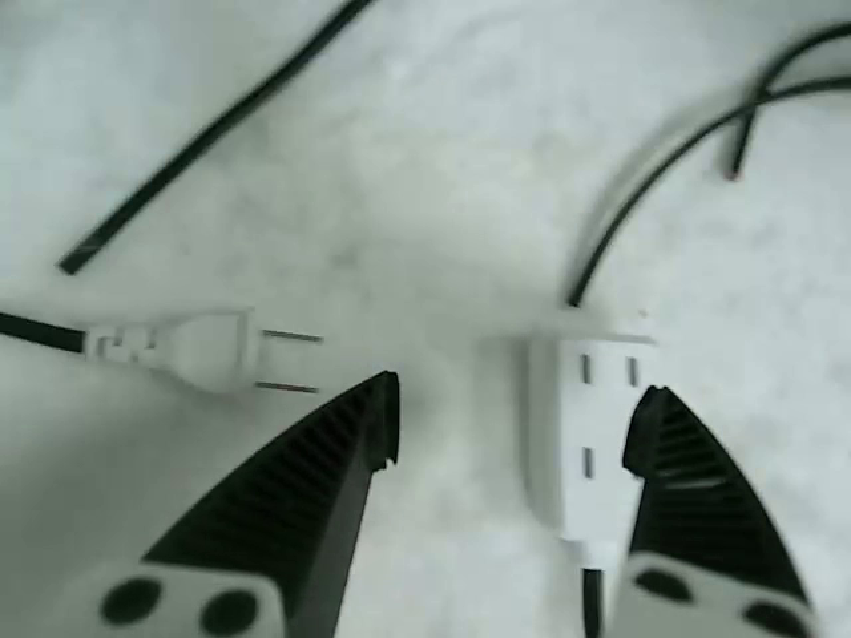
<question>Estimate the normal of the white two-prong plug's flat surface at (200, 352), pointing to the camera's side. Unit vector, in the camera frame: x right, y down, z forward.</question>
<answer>(0.23, -0.19, -0.95)</answer>
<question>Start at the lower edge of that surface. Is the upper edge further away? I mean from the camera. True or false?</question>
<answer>true</answer>
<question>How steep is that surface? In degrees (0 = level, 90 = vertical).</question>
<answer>5 degrees</answer>
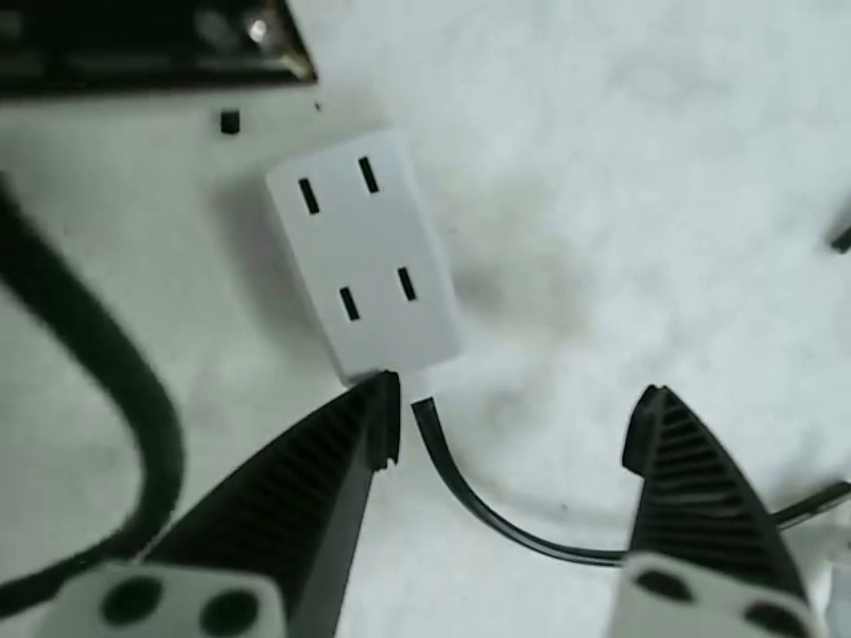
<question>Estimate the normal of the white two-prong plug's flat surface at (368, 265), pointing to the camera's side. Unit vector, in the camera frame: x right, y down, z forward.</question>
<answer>(0.01, 0.18, -0.98)</answer>
